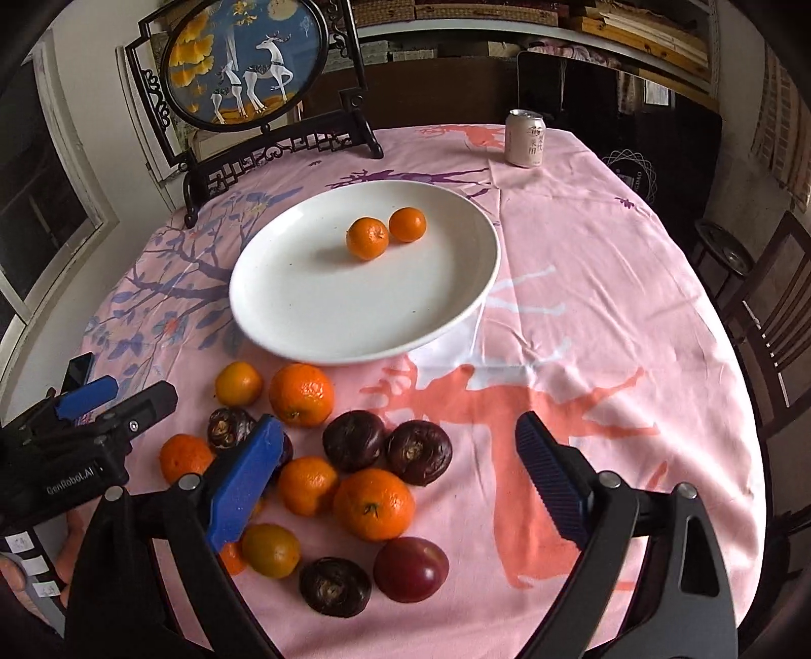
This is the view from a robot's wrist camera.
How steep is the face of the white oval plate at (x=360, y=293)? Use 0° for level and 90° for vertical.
1°.
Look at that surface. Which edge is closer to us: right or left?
The right edge.
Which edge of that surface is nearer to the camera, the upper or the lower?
The lower edge.
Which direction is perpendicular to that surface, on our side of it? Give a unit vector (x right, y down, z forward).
[-0.10, -0.59, -0.80]
